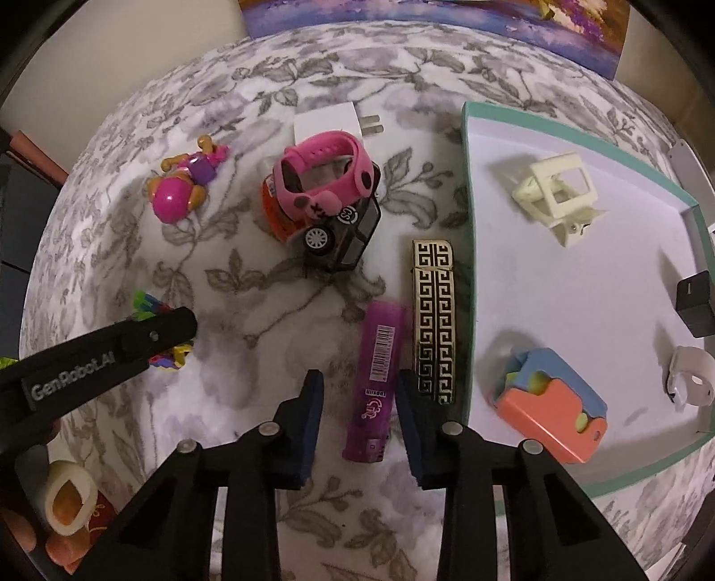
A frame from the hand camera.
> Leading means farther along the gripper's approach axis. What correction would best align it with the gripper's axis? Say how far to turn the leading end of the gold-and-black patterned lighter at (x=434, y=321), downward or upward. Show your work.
Ends: upper (x=430, y=238); lower (x=433, y=404)
Axis, lower to upper (right, down, forward): x=0.03, y=-0.96, z=0.27
Fingers: x=-0.01, y=-0.20, z=0.98
Result: turn it down by 63 deg
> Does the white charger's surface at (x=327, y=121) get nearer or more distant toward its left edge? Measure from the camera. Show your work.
Normal (right, down, forward): x=-0.12, y=-0.27, z=-0.96
Result: more distant
